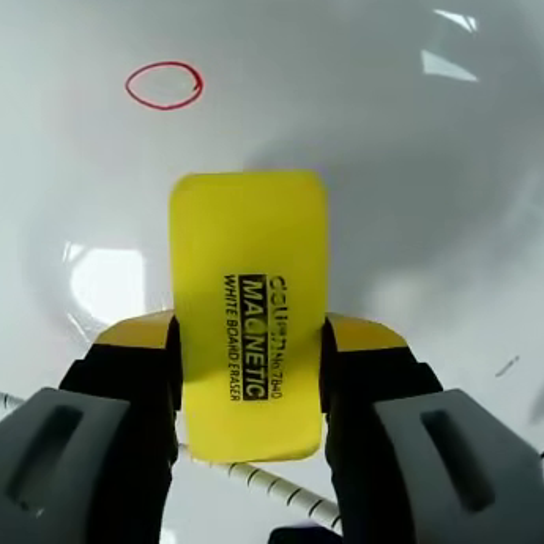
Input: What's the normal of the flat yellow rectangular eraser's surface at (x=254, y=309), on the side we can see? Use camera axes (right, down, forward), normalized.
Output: (0.07, 0.15, -0.99)
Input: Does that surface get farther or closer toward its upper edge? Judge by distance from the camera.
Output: closer
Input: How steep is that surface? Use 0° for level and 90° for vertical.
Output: 5°
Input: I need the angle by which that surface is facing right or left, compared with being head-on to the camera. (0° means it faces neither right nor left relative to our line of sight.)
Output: 1° right
